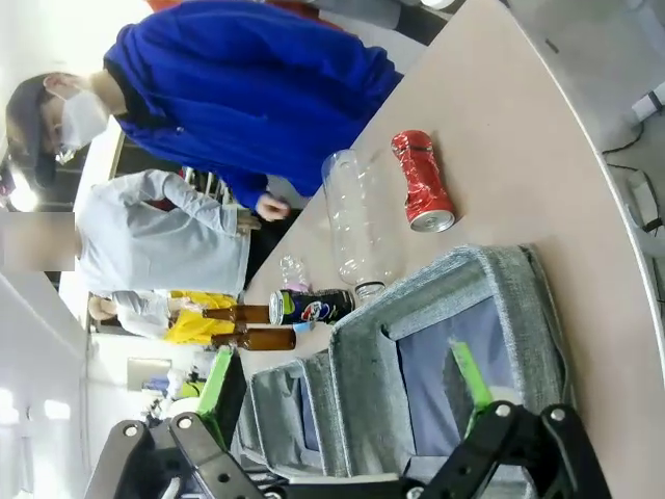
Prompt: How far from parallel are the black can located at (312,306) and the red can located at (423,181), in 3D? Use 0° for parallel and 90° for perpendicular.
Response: 86 degrees

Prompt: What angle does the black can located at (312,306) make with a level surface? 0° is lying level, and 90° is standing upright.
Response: 84 degrees

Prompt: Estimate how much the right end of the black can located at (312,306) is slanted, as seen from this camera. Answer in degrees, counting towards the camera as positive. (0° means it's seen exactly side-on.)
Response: -20

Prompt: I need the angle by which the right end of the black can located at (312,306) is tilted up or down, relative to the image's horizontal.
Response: up by 4 degrees

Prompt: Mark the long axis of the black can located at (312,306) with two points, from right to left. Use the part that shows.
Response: (355,303) and (269,309)

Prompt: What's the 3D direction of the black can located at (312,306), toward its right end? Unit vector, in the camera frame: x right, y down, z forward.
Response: [0.92, 0.00, 0.40]

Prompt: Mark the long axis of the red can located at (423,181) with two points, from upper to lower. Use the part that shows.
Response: (409,129) and (436,232)

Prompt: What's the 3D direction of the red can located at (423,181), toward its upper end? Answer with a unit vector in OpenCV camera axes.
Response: [-0.10, -0.91, 0.40]

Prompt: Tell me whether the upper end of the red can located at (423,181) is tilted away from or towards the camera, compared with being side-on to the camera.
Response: away

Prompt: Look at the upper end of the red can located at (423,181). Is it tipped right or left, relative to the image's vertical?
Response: left

